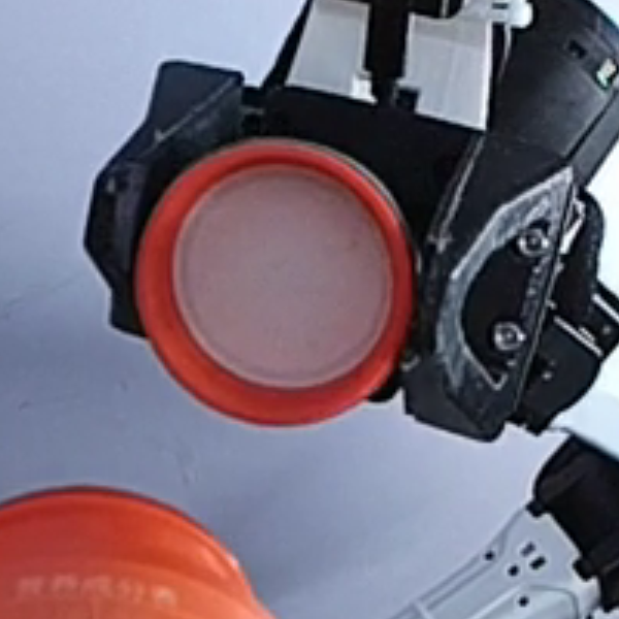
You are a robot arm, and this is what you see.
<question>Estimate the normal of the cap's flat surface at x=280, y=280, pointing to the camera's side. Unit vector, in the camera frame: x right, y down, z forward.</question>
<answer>x=-0.04, y=0.15, z=-0.99</answer>
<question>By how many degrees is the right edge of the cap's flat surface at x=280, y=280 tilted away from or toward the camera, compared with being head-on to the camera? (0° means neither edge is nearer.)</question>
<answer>toward the camera by 4°</answer>
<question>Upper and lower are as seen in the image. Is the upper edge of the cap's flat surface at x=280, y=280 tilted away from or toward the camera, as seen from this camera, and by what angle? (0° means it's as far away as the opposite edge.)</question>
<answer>toward the camera by 7°</answer>
